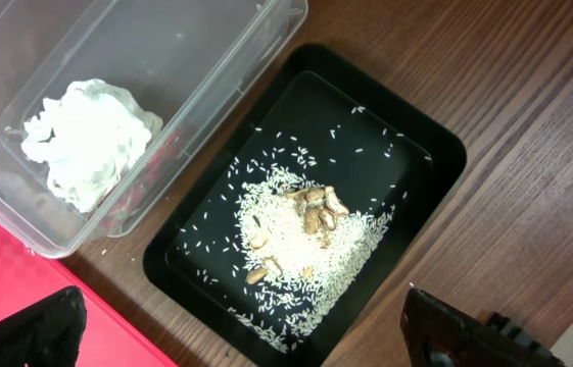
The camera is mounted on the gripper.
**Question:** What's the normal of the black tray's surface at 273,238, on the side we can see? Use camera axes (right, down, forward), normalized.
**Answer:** [0.06, -0.06, -1.00]

